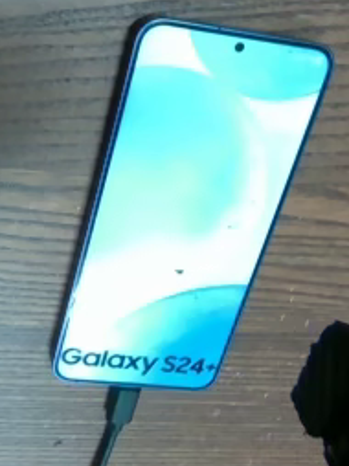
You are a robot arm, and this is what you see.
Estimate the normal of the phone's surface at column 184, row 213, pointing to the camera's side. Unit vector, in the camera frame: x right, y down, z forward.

(0.33, 0.48, -0.82)

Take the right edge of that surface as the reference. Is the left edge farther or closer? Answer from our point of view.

closer

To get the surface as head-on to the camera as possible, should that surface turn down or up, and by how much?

turn it up by 29°

